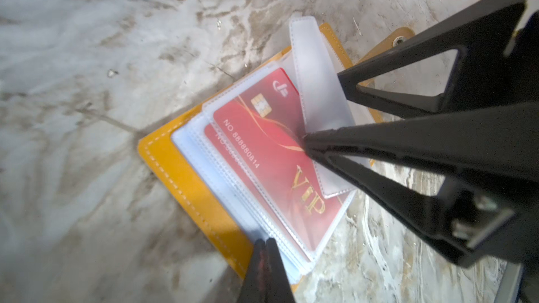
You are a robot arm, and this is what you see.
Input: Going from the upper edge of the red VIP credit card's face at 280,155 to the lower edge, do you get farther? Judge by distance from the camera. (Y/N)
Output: N
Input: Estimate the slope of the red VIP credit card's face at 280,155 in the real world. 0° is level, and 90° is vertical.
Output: 2°
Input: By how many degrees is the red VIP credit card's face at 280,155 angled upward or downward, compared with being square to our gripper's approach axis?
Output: up by 38°
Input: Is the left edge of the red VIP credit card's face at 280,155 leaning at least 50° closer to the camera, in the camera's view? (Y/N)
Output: N
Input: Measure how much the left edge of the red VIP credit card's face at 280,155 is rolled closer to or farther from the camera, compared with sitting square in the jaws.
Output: closer by 24°
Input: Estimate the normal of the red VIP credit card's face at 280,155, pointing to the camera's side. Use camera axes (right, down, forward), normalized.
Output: [0.45, -0.15, -0.88]
